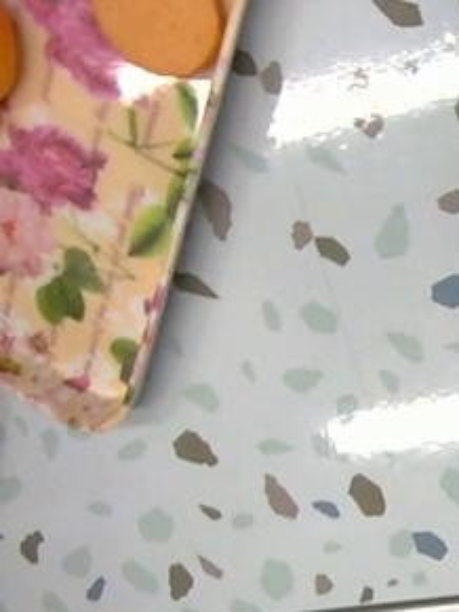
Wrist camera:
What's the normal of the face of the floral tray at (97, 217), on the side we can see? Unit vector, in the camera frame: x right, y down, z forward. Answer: x=-0.57, y=0.20, z=-0.80
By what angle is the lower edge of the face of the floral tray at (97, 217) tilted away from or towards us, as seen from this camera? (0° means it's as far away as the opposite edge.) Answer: 11 degrees away from us
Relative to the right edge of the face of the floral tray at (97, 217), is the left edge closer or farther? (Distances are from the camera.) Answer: farther
